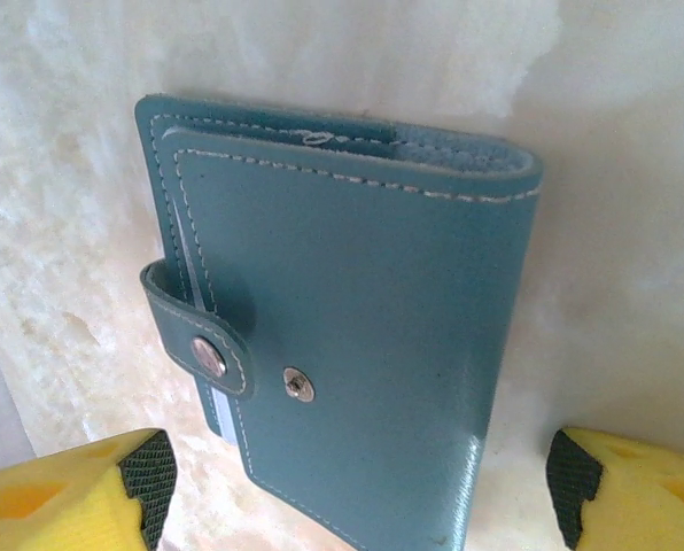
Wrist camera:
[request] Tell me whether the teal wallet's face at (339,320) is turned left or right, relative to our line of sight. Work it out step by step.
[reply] Normal (right, down, forward): [-0.54, 0.44, -0.71]
Result: Left.
